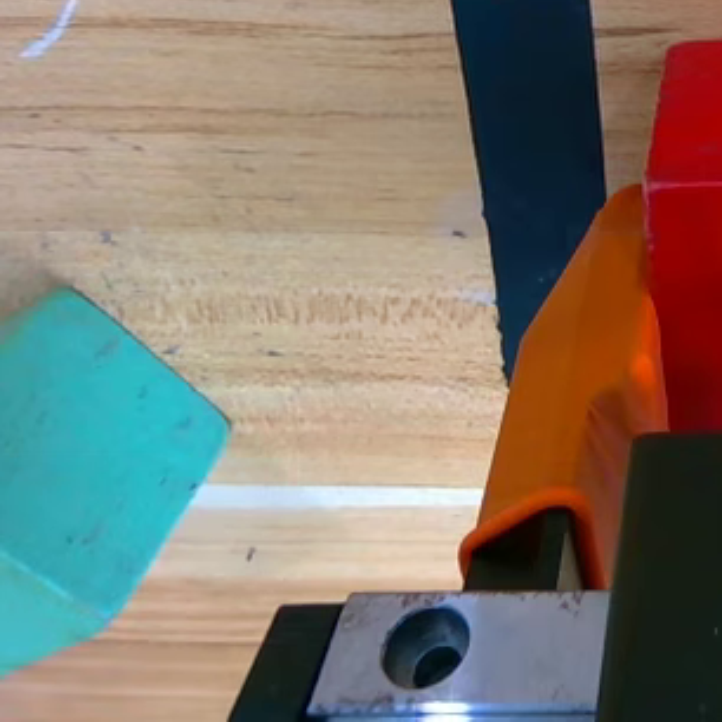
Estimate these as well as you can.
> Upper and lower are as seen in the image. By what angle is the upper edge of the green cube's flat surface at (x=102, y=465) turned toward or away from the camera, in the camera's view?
20 deg away from the camera
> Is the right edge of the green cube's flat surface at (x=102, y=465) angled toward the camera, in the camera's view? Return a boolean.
false
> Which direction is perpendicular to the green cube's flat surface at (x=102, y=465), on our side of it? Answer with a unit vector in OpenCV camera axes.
[0.69, -0.35, -0.64]
